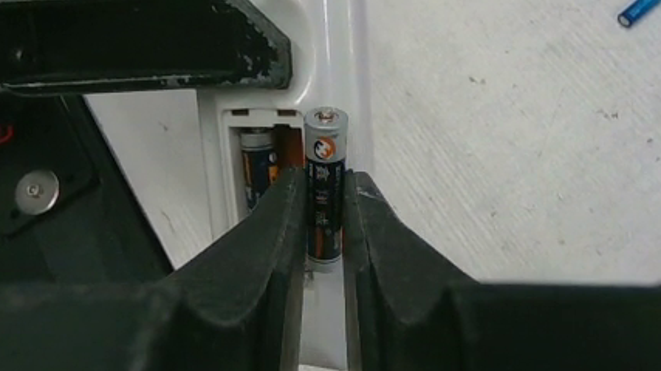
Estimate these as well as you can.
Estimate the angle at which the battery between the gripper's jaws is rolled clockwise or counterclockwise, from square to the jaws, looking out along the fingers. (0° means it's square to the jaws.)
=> Clockwise by 1°
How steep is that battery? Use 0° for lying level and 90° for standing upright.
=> 42°
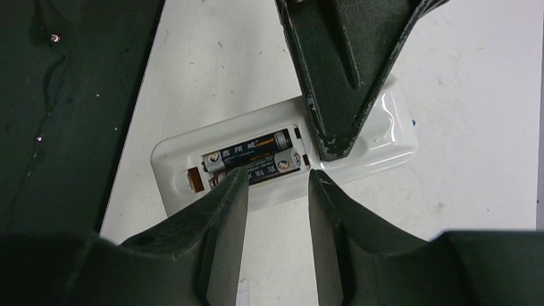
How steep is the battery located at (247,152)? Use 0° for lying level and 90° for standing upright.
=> 33°
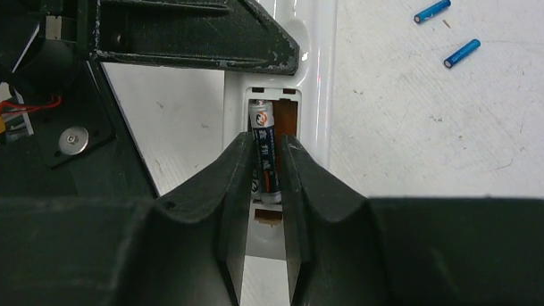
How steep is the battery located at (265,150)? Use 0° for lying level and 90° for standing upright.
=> 23°
